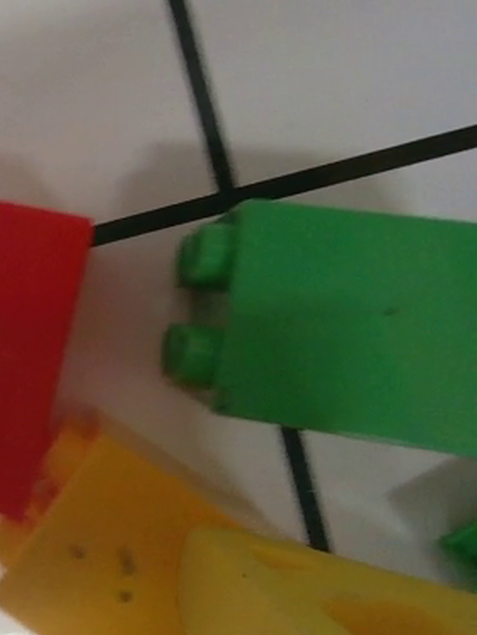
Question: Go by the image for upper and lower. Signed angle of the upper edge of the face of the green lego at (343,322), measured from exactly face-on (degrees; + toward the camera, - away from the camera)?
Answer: 0

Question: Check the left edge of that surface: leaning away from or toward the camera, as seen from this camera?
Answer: Toward

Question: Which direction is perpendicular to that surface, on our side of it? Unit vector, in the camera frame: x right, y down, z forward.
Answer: (0.21, -0.01, -0.98)

